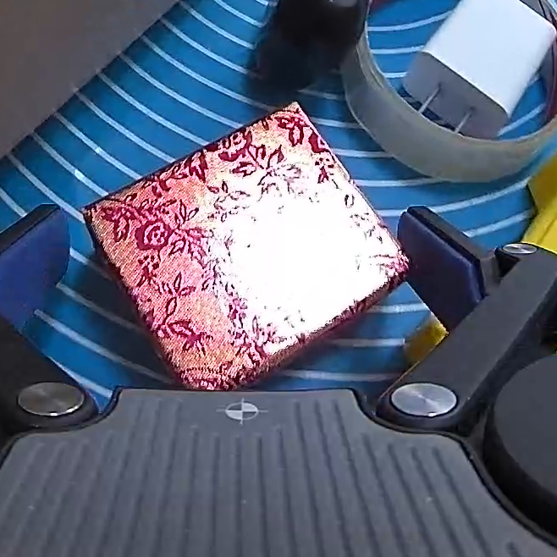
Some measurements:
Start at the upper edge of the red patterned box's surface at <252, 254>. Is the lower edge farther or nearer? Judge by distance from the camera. Nearer.
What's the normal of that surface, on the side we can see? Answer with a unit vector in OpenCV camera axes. x=0.14, y=-0.20, z=-0.97
